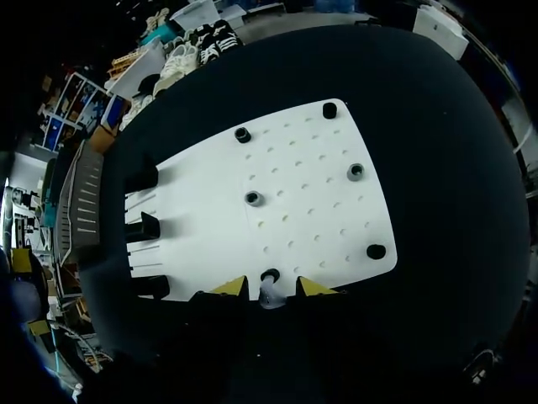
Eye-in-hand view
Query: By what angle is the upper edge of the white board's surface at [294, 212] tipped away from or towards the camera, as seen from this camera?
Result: 7° away from the camera
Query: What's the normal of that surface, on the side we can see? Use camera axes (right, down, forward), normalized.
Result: [-0.26, -0.18, -0.95]
